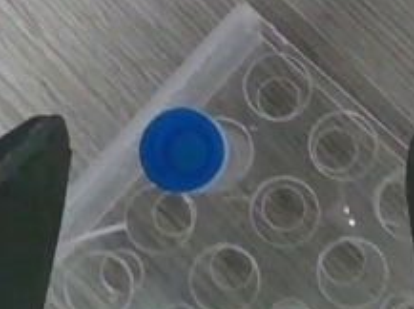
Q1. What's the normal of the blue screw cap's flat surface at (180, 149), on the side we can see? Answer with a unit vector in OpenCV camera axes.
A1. x=-0.05, y=-0.05, z=-1.00

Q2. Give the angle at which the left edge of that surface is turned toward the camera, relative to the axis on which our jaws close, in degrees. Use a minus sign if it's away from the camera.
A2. 0

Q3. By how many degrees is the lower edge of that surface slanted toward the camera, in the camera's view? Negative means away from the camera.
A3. 3

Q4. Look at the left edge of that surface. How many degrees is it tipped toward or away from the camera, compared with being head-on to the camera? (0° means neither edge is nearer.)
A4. 5 degrees away from the camera

